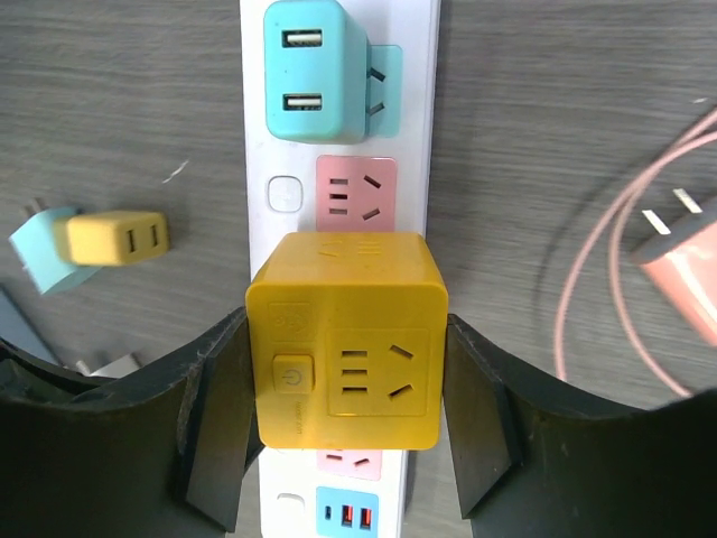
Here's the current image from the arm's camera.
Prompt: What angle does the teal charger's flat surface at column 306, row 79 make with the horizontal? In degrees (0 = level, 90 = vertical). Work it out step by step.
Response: Normal (right, down, forward): (-0.04, 0.24, -0.97)
Up: (-0.32, 0.24, -0.92)
Result: 17 degrees.

